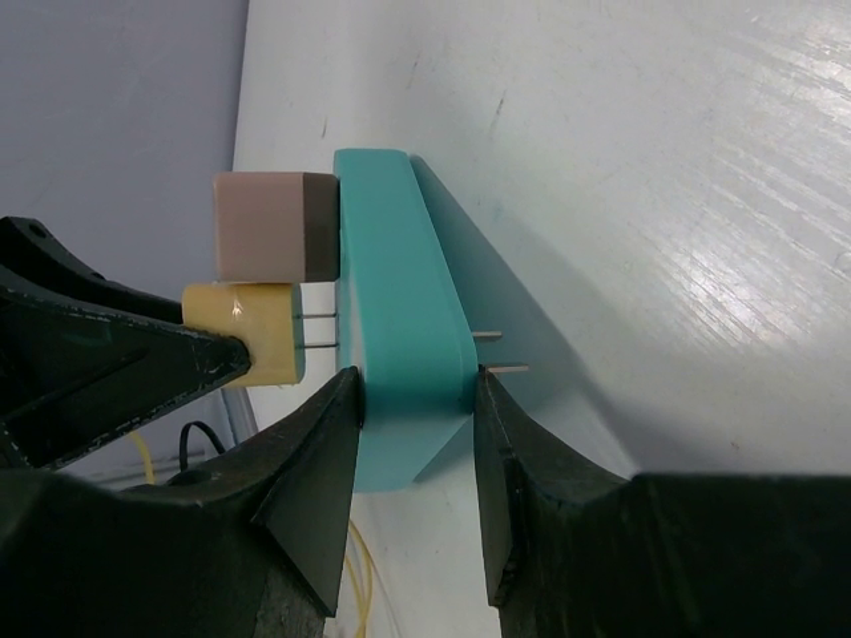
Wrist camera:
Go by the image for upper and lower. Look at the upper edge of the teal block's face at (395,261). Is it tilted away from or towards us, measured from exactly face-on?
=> Away from us
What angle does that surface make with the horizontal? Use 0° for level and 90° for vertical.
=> 78 deg
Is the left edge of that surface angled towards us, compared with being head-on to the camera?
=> Yes
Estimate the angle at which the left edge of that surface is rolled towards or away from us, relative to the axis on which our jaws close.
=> Towards us by 9 deg
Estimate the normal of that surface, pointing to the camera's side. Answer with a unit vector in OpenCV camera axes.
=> (0.13, -0.70, -0.70)
